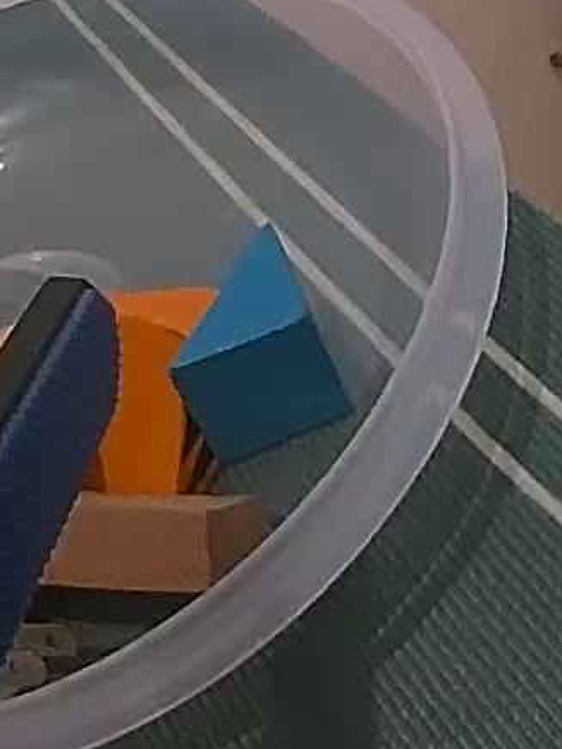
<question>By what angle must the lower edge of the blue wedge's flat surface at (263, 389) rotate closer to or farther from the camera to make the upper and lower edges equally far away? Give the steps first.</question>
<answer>Normal (right, down, forward): x=0.26, y=0.69, z=-0.67
Result: Turn it closer to the camera by 47 degrees.</answer>
